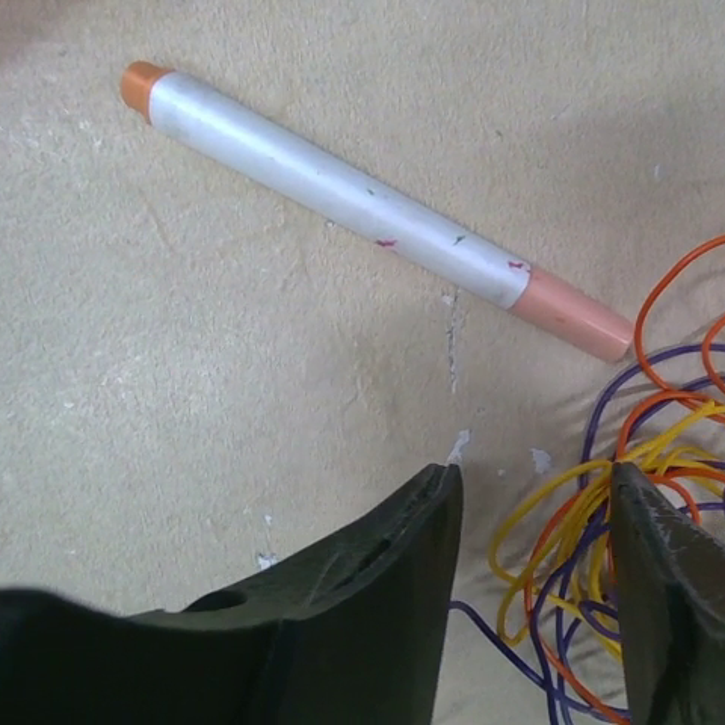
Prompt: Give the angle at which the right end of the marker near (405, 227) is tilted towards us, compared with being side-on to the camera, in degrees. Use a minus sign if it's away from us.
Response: 2

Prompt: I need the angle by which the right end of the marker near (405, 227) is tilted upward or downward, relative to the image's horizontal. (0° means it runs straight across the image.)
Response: 28 degrees down

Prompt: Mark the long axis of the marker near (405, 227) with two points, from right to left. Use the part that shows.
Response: (627, 348) and (123, 75)

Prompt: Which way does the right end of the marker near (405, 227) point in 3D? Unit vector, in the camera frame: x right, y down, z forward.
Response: x=0.90, y=0.44, z=0.00

